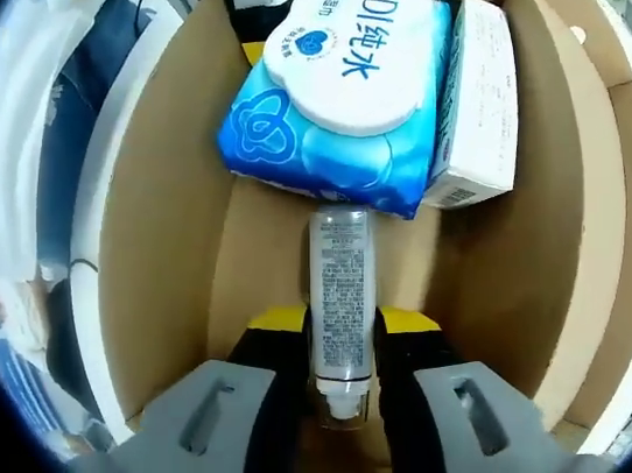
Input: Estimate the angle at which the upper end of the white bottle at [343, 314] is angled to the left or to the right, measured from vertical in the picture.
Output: 0 degrees.
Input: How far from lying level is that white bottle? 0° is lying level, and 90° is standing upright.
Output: 2 degrees.
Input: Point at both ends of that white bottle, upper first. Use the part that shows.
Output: [342, 205] and [341, 420]
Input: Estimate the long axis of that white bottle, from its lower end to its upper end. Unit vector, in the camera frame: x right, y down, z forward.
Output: [0.00, -1.00, -0.01]
